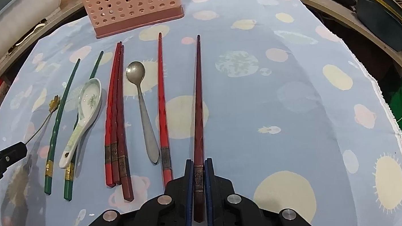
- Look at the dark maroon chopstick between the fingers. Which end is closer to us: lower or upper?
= the lower end
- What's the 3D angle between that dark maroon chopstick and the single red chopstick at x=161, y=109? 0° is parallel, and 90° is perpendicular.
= 10°
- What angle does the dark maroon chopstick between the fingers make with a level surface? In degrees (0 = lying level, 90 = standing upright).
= 5°
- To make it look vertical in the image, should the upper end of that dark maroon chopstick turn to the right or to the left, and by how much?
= 0°
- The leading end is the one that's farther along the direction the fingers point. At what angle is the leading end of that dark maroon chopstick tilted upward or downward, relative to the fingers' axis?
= 38° upward
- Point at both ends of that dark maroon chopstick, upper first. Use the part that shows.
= x=198, y=35 and x=199, y=222
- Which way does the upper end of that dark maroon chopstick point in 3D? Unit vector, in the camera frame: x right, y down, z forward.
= [-0.01, -0.76, 0.65]
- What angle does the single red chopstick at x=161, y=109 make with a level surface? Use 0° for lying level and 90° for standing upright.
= 0°
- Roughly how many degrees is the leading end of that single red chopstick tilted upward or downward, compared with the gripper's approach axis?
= 42° upward
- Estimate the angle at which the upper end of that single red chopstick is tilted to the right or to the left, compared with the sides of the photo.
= 3° to the left
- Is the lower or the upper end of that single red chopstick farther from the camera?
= the upper end
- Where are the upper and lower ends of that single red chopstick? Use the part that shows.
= x=160, y=32 and x=168, y=186
